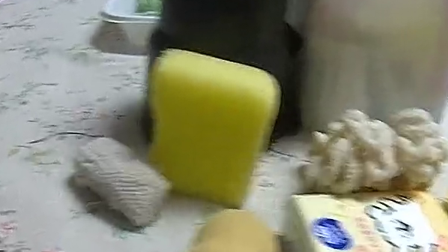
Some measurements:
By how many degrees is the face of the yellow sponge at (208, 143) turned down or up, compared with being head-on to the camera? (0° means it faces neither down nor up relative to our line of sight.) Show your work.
Normal (right, down, forward): [-0.16, 0.46, -0.87]
Result: Down by 30°
